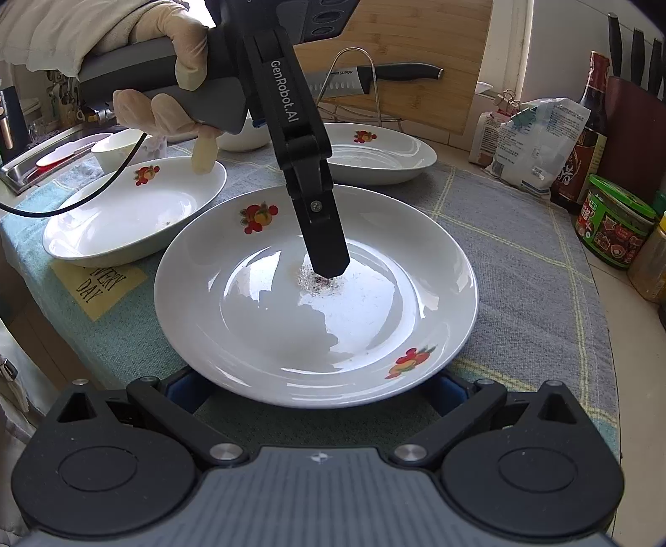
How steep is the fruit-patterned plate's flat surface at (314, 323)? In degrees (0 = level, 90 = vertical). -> 3°
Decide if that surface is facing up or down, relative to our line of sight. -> Up
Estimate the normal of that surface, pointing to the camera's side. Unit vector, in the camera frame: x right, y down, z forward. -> x=0.02, y=-0.78, z=-0.63
